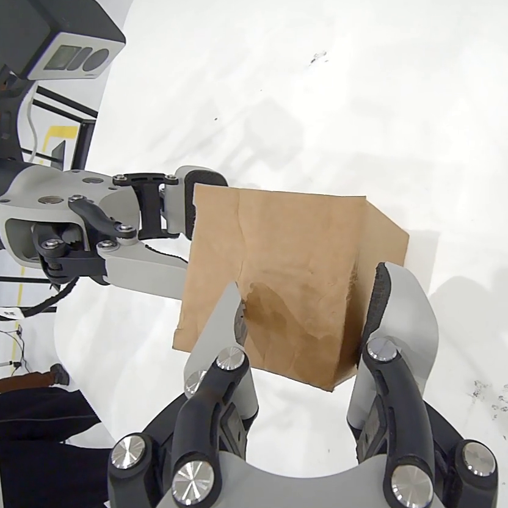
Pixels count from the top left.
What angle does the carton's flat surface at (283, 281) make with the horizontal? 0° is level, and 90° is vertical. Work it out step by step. Normal (right, down, forward): x=-0.54, y=-0.10, z=-0.84
Up: x=-0.68, y=-0.11, z=-0.72
Result: 11°
